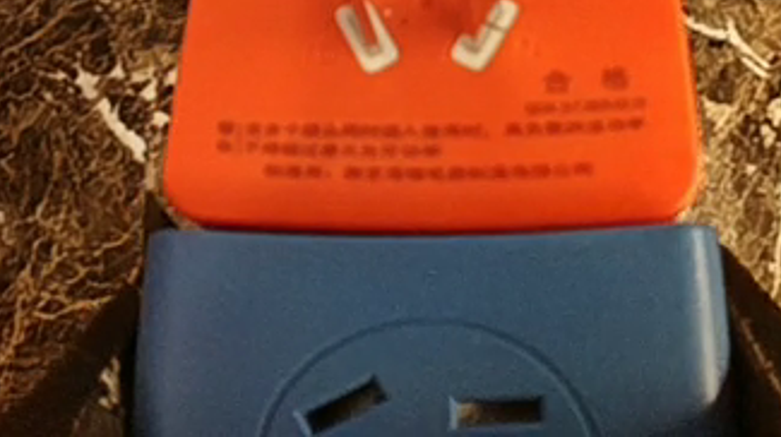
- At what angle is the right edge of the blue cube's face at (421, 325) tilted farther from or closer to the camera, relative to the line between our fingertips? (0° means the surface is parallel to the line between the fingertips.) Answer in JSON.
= {"direction": "closer", "degrees": 3}
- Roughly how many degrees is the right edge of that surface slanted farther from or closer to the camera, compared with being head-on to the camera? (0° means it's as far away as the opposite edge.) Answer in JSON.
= {"direction": "closer", "degrees": 5}
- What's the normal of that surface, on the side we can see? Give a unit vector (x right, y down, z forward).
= (-0.11, -0.22, -0.97)
